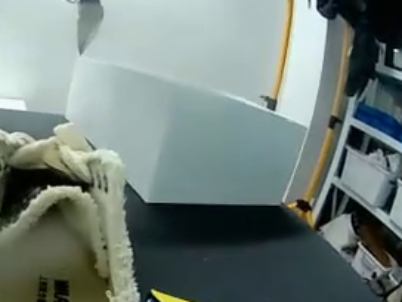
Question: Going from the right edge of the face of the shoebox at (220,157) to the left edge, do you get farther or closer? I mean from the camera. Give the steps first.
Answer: Normal (right, down, forward): x=0.58, y=0.37, z=-0.72
Result: Closer

